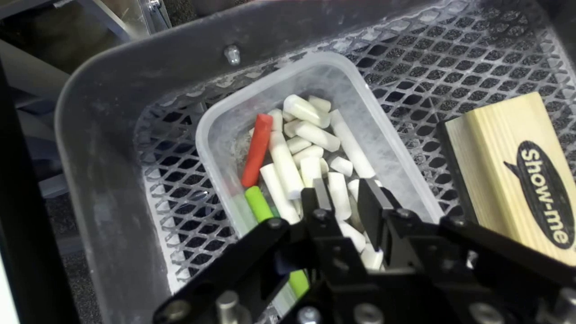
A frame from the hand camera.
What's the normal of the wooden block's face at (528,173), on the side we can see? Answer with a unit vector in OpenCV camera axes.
(-0.04, -0.10, -0.99)

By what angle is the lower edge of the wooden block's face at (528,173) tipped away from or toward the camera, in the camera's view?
5 degrees toward the camera

